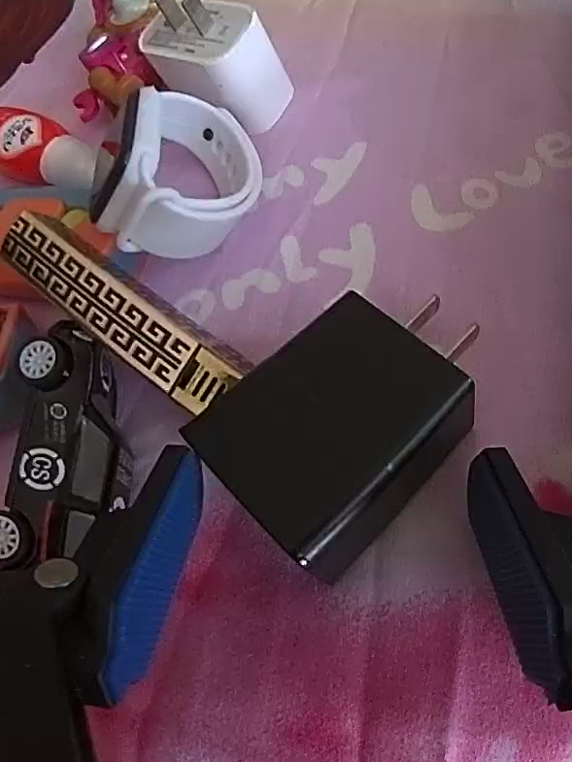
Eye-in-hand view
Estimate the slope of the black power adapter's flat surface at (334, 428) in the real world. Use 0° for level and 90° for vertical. 5°.
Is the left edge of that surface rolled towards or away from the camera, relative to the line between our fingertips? Away.
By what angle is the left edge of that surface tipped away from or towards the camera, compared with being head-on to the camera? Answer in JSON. {"direction": "away", "degrees": 10}
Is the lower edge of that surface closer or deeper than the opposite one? Closer.
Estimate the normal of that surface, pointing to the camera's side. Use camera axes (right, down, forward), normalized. [-0.23, -0.46, -0.86]
